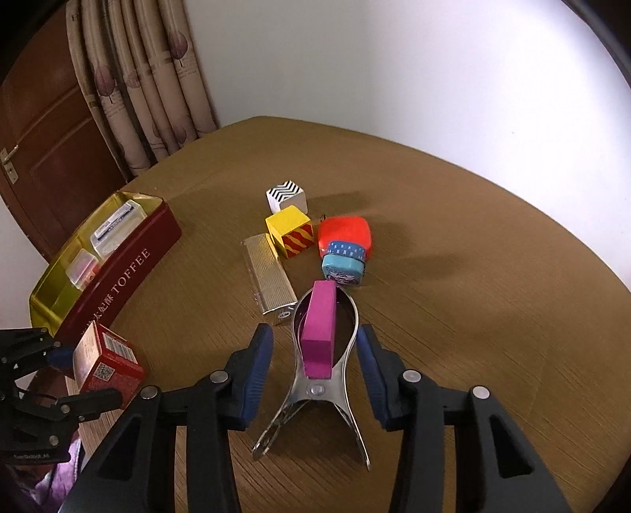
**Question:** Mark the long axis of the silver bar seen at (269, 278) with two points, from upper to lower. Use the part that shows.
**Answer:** (254, 235) and (284, 321)

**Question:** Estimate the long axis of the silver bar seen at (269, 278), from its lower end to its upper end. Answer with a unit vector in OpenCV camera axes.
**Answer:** [-0.37, -0.68, 0.63]

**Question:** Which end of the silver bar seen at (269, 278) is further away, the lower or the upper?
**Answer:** upper

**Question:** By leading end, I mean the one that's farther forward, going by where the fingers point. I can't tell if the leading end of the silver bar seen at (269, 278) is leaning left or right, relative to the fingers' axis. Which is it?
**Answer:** left

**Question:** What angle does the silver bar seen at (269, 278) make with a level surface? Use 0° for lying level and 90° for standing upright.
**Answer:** 1 deg

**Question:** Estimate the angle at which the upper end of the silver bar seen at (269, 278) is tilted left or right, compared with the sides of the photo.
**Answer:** left by 19 deg

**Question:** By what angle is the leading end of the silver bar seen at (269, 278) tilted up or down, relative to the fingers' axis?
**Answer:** up by 35 deg

